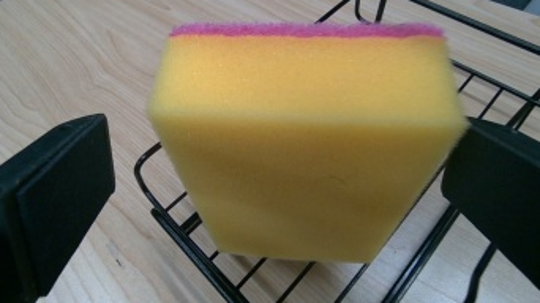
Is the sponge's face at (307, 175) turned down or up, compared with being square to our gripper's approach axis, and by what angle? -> 35 deg down
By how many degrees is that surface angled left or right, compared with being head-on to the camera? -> 3 deg left
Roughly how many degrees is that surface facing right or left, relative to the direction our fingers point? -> 8 deg left
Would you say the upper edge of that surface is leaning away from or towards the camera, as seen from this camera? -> towards
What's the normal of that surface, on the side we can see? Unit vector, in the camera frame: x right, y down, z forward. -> (-0.08, 0.85, -0.52)
